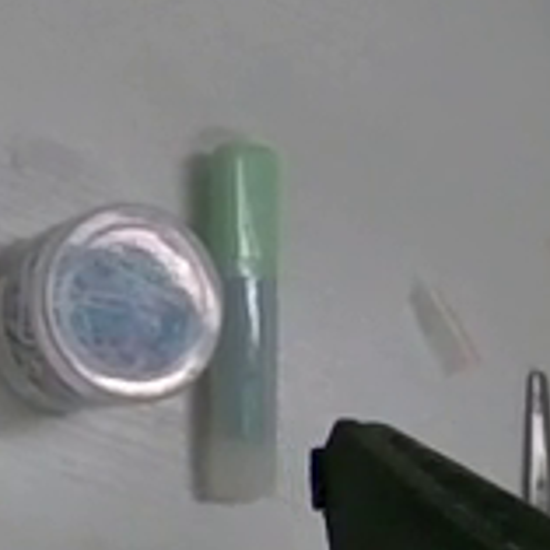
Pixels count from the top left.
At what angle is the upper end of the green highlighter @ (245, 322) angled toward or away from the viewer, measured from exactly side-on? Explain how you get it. Ends: upper (246, 141); lower (243, 503)
Axis, lower to upper (right, down, forward): (0.00, -1.00, 0.09)
Result: 3 degrees away from the viewer
